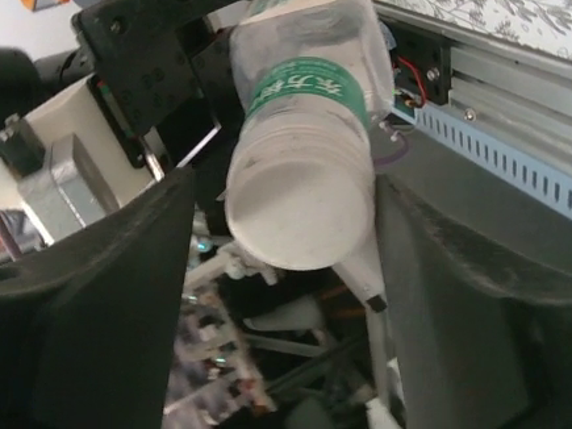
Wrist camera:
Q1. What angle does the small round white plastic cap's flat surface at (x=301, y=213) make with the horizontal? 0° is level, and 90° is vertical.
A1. 61°

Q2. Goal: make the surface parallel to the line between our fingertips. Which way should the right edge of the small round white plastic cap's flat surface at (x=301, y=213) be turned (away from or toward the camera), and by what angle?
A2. Turn it 4° away from the camera

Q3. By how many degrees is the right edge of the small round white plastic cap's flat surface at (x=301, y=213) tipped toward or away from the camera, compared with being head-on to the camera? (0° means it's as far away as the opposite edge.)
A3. 4° toward the camera

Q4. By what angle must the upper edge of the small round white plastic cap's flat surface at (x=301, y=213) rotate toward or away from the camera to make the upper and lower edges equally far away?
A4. Turn it 34° away from the camera

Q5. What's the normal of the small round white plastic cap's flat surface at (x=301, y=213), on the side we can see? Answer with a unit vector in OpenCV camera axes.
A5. [-0.08, 0.56, -0.82]

